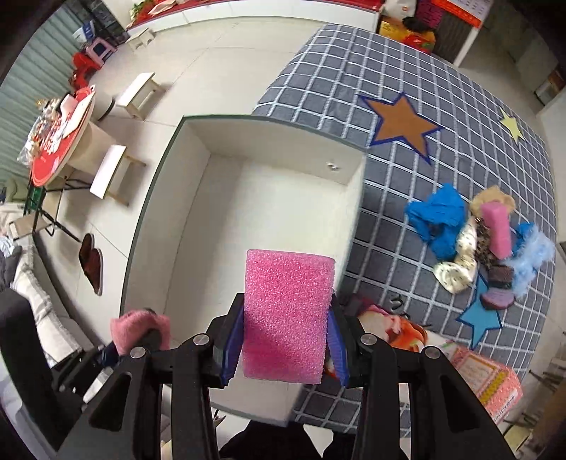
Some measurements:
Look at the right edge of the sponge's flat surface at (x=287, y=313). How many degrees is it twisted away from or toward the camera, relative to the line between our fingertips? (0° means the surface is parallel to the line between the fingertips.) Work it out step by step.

Normal (right, down, forward): [-0.01, -0.10, -0.99]
Line between the fingertips: [1.00, 0.00, -0.01]
Result: 0 degrees.

